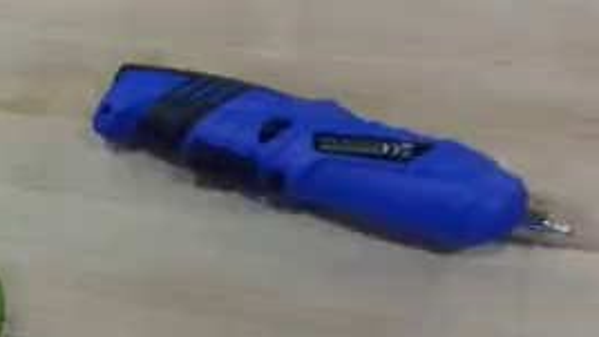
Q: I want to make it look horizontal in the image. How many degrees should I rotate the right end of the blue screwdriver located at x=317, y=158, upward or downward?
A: turn it upward by 17 deg
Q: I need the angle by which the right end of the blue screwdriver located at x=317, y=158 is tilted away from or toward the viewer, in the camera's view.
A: toward the viewer by 4 deg
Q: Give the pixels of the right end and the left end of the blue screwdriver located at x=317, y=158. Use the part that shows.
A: x=568, y=235 and x=102, y=92
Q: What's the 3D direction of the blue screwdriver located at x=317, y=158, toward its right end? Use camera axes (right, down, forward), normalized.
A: (0.93, 0.35, -0.08)
